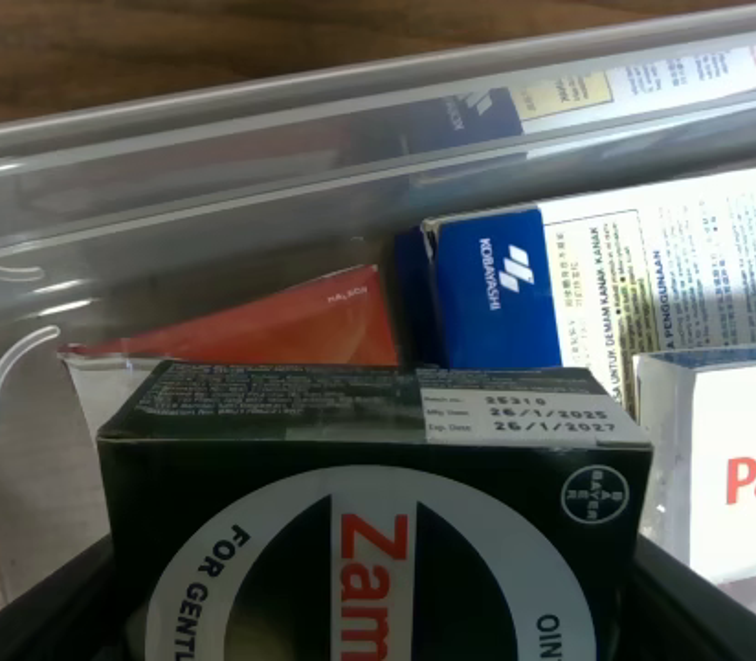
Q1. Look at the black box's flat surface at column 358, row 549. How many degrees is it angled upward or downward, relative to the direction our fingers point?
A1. 10 deg upward

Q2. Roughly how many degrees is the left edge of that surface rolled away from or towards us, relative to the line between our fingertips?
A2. 0 deg

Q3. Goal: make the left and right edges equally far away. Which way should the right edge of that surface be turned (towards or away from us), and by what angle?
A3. 0 deg

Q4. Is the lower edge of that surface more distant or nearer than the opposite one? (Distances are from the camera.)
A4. More distant

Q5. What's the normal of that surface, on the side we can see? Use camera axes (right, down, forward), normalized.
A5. (0.04, 0.27, -0.96)

